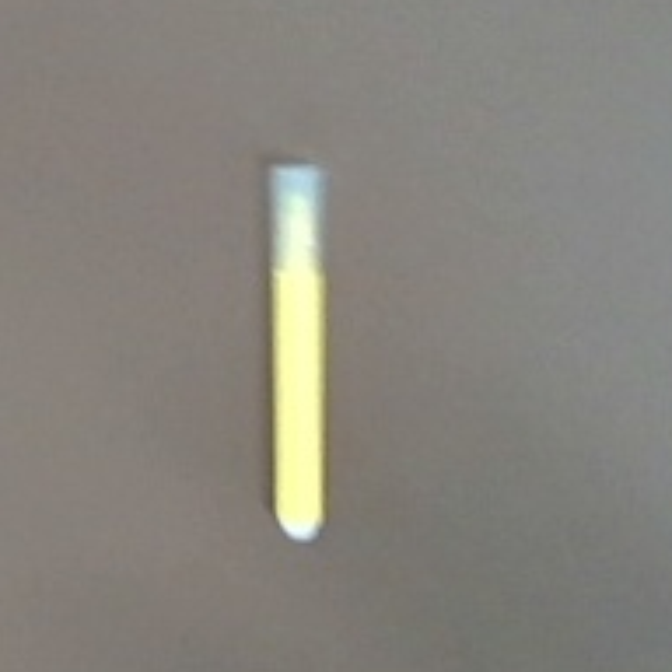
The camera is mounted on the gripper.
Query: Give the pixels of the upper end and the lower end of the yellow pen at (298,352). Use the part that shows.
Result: (293,165) and (302,540)
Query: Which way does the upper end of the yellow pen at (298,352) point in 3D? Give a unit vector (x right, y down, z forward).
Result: (-0.01, -0.96, -0.30)
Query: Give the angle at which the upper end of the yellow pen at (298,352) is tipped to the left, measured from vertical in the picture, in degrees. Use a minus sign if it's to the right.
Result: 1
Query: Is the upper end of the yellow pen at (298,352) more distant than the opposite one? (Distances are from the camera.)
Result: no
